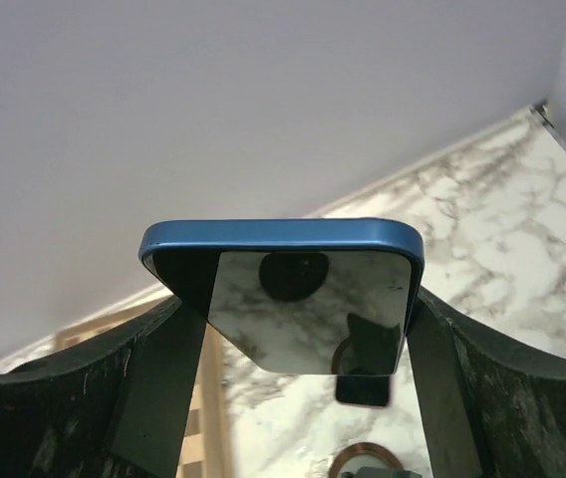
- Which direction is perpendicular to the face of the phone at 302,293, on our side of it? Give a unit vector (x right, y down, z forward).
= x=-0.11, y=0.86, z=-0.50
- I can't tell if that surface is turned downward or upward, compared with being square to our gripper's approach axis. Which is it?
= Downward.
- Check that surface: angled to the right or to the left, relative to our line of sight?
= To the left.
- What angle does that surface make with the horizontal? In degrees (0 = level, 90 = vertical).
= 85 deg.
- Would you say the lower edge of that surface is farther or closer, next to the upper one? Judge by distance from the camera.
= Farther.
